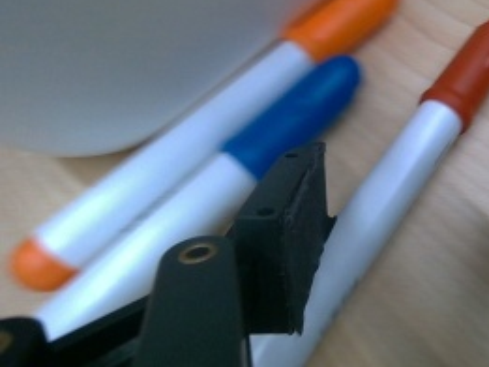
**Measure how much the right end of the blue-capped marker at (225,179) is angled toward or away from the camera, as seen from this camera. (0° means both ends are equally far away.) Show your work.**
Ends: right (357,65); left (45,334)
Axis, left to right (right, down, forward): x=0.73, y=-0.68, z=0.06
Result: away by 3 degrees

